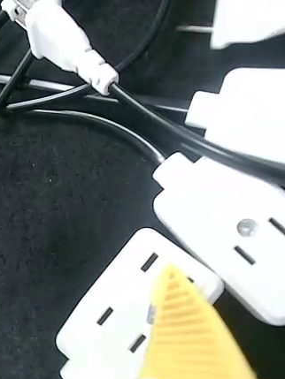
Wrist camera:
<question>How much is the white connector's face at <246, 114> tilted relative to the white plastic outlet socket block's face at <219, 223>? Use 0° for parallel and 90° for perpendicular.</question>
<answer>3 degrees.</answer>
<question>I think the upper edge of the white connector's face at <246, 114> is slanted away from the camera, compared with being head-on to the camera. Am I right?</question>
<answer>Yes.</answer>
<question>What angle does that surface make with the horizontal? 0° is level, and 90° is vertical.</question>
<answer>4 degrees.</answer>
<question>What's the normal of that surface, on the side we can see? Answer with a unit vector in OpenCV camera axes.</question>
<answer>[-0.05, -0.19, -0.98]</answer>
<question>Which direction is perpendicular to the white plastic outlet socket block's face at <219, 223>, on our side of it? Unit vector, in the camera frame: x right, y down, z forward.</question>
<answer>[0.00, -0.19, -0.98]</answer>
